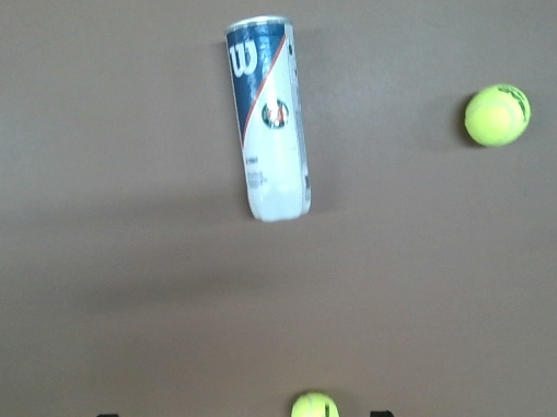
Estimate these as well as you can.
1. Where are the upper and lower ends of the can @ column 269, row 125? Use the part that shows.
column 255, row 17 and column 281, row 220
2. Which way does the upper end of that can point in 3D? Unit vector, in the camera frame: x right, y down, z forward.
[-0.13, -0.98, -0.16]
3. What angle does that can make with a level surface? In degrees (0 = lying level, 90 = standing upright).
1°
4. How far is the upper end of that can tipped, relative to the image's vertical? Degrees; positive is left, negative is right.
8
